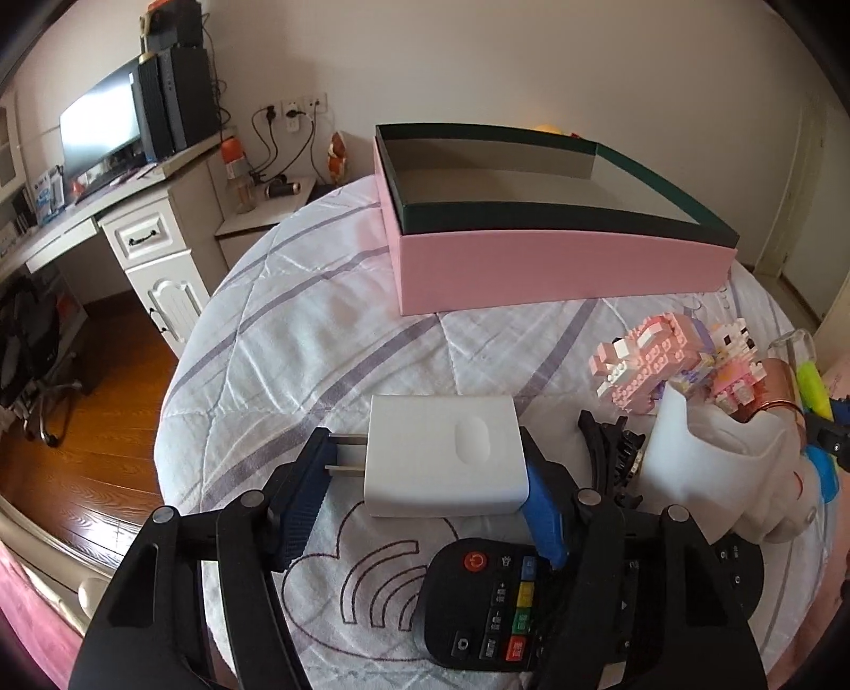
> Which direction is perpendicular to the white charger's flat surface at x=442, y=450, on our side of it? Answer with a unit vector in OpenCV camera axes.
x=0.03, y=-0.67, z=-0.74
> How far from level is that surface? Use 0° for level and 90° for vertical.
0°.
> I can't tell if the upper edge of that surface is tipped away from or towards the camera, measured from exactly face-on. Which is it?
Away from the camera.
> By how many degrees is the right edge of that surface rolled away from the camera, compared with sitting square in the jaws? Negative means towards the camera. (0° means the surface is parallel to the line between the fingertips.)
0
